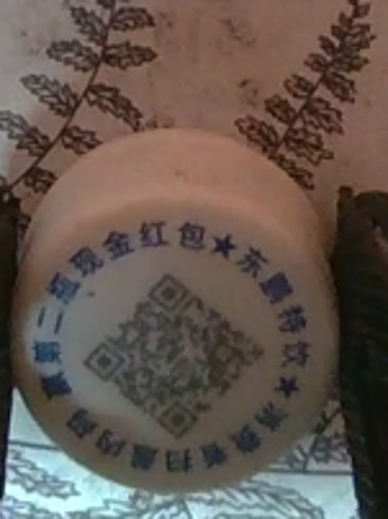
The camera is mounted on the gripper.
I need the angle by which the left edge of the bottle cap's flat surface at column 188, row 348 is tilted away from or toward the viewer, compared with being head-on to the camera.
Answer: 0 degrees
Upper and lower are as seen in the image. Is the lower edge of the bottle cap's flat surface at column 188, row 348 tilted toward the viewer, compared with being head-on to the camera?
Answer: Nope
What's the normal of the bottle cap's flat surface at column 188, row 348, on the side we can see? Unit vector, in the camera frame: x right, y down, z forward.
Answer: (0.01, 0.49, -0.87)
